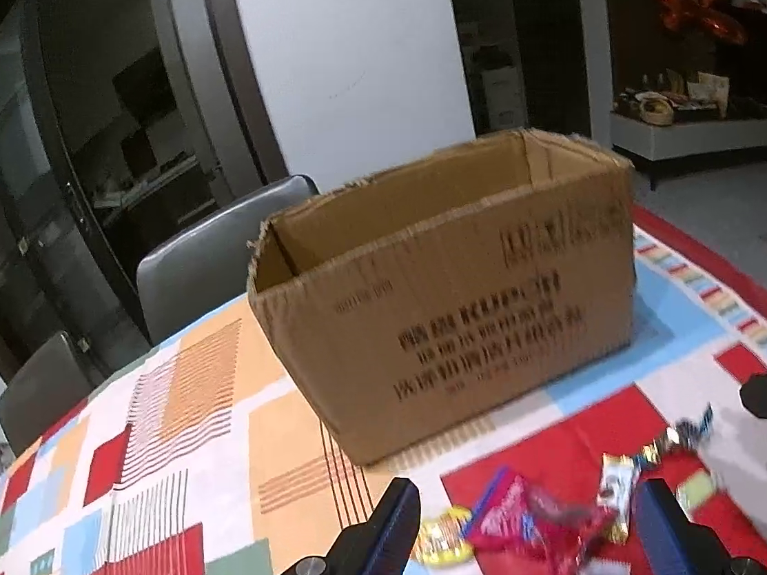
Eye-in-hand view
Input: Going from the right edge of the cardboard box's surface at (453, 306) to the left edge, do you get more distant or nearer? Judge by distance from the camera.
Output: nearer
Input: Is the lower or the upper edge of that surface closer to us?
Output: the upper edge
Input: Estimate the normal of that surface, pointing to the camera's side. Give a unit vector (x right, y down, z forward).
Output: (0.18, 0.46, -0.87)
